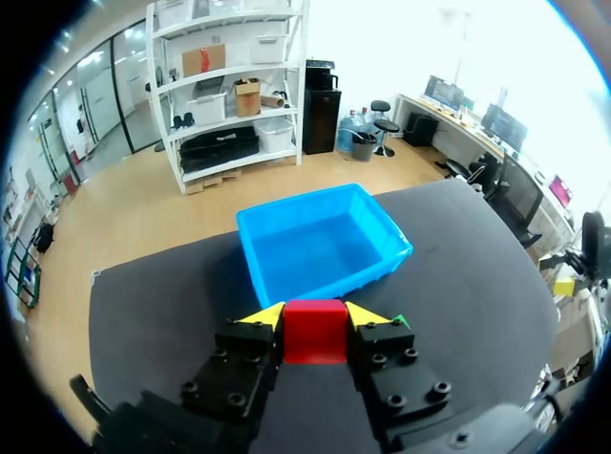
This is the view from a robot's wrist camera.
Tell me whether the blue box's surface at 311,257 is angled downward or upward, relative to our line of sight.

Up.

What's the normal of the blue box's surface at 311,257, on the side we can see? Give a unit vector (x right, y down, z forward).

x=0.06, y=-0.64, z=-0.76

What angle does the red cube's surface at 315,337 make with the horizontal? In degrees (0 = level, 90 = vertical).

36°.

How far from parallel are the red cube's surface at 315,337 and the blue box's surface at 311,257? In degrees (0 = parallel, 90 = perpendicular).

36°.

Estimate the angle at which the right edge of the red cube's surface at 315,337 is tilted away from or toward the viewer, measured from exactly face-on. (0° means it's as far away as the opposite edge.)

1° toward.

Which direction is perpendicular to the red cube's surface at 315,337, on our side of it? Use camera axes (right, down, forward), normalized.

x=-0.07, y=-0.09, z=-0.99

